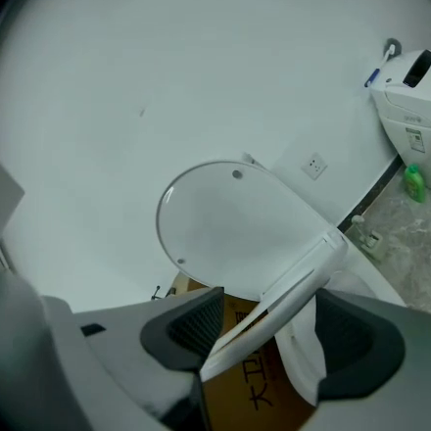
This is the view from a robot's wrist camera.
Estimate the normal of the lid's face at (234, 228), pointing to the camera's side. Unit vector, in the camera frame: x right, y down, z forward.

x=-0.16, y=0.45, z=-0.88

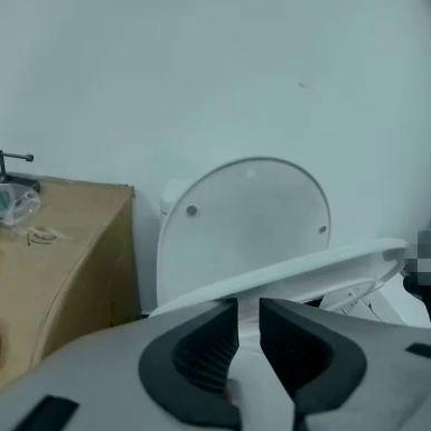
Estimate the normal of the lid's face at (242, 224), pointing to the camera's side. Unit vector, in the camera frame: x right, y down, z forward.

x=0.16, y=0.34, z=-0.93

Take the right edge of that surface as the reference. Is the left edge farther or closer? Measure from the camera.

closer

